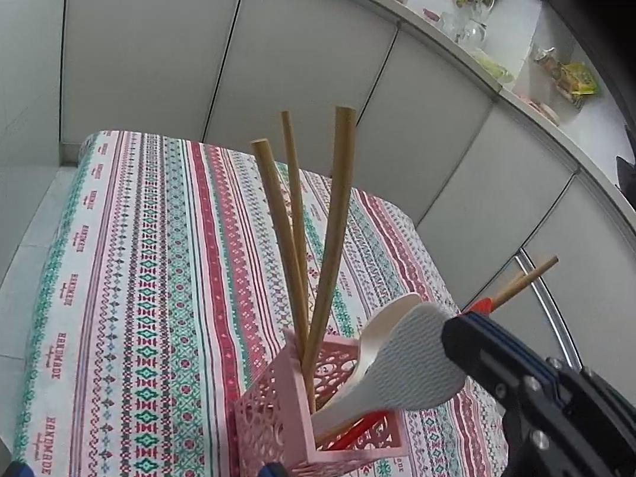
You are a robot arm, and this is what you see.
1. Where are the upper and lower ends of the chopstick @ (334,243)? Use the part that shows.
(346,106) and (304,380)
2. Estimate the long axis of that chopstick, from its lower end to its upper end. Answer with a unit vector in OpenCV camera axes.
x=0.16, y=-0.93, z=-0.34
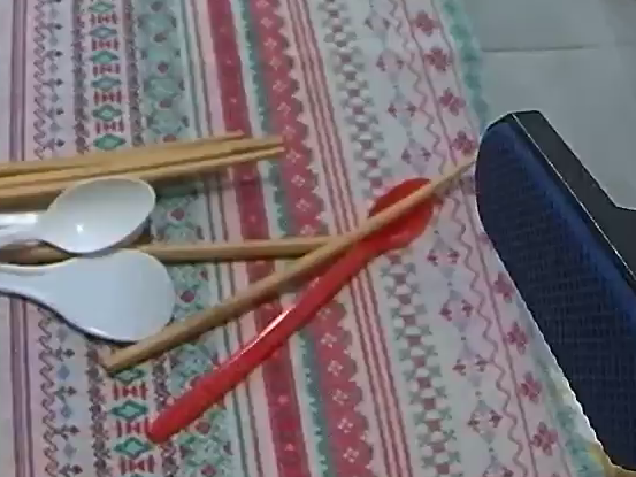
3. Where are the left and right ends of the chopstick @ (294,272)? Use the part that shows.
(105,368) and (474,159)
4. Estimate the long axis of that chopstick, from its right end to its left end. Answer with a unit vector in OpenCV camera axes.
x=-0.80, y=0.47, z=-0.38
